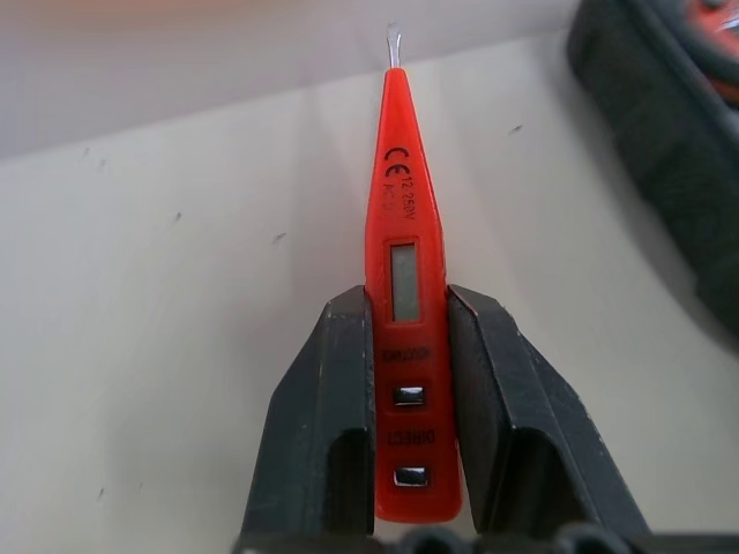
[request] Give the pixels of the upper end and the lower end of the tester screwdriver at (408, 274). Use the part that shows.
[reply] (392, 24) and (423, 522)
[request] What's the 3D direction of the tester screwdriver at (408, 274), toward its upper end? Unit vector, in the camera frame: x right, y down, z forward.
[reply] [-0.02, -0.91, 0.41]
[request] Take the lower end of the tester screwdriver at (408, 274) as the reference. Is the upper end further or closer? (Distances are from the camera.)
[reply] further
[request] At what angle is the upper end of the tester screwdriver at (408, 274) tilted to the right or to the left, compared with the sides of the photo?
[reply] to the left by 4 degrees
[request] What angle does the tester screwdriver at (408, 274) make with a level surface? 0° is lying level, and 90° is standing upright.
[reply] 1 degree
